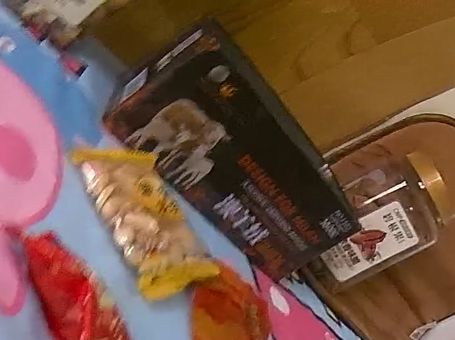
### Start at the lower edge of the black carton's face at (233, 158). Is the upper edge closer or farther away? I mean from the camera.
closer

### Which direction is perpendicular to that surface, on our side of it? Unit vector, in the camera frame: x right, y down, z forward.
[0.10, 0.46, -0.88]

